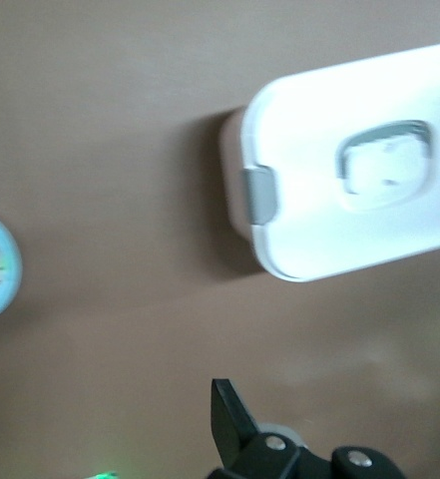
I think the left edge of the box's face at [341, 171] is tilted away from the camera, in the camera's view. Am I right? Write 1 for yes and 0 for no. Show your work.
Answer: Normal (right, down, forward): [0.37, 0.23, -0.90]
Result: 0
